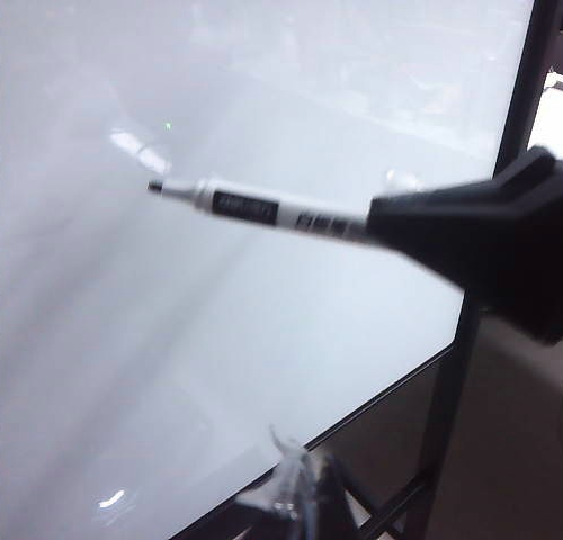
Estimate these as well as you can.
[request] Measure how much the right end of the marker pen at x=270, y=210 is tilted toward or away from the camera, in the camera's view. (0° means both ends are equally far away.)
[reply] 11 degrees toward the camera
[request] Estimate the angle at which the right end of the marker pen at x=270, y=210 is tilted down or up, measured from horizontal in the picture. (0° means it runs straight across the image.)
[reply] 12 degrees down
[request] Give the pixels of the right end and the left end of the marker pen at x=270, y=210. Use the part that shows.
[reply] x=379, y=233 and x=149, y=184
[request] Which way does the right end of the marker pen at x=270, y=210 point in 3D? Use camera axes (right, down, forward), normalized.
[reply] (0.97, 0.21, -0.15)
